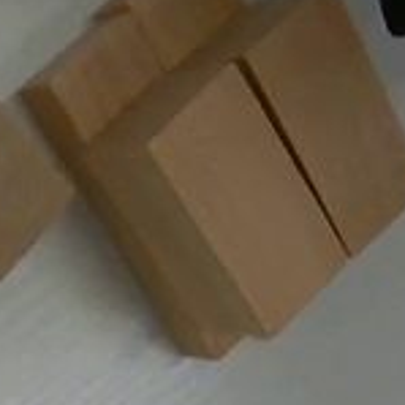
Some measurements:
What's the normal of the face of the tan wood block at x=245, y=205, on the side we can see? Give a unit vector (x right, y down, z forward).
(0.59, -0.02, -0.80)
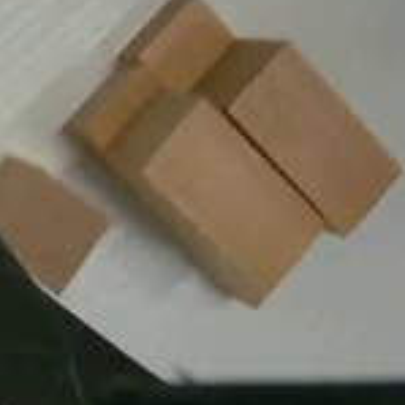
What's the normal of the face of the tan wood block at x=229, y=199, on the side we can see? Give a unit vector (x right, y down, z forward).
(0.48, 0.16, -0.86)
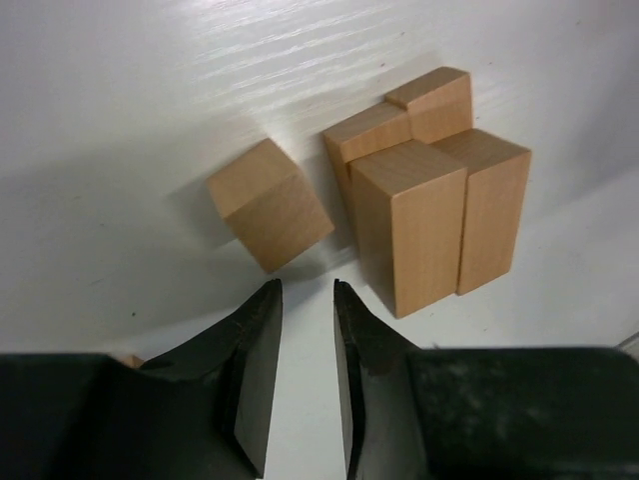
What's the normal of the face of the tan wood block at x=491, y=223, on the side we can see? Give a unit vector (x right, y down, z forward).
(0.41, 0.50, -0.77)
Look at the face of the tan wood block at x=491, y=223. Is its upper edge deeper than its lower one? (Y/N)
N
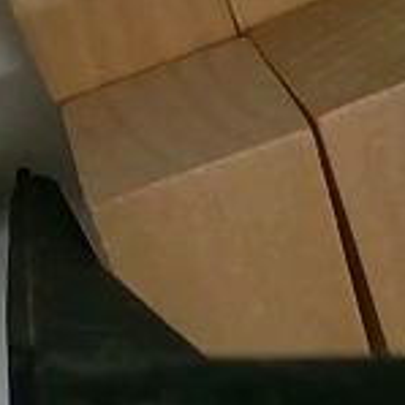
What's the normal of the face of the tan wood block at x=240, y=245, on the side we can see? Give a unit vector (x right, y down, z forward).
(0.25, 0.52, -0.82)
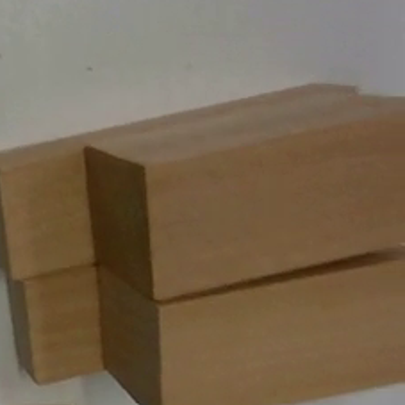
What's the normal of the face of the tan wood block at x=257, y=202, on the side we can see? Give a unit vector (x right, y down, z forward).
(0.51, 0.23, -0.83)
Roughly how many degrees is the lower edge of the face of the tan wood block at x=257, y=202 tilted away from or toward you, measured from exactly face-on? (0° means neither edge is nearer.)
16 deg away
